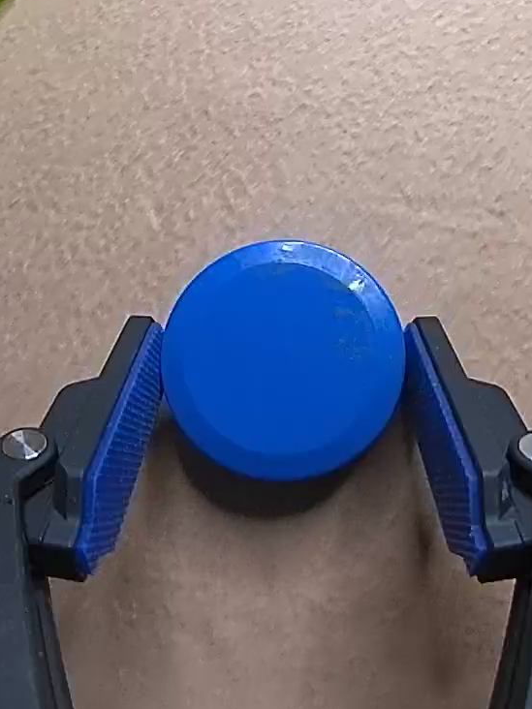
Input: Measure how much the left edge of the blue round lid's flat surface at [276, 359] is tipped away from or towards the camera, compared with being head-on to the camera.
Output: 4 degrees away from the camera
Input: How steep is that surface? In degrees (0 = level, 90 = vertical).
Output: 6 degrees
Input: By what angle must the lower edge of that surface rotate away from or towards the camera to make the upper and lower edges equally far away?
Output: Turn it 3 degrees away from the camera
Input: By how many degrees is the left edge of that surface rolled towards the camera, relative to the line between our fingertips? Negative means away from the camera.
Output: -4
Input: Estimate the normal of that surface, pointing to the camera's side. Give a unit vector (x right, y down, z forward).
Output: x=-0.10, y=-0.07, z=-0.99
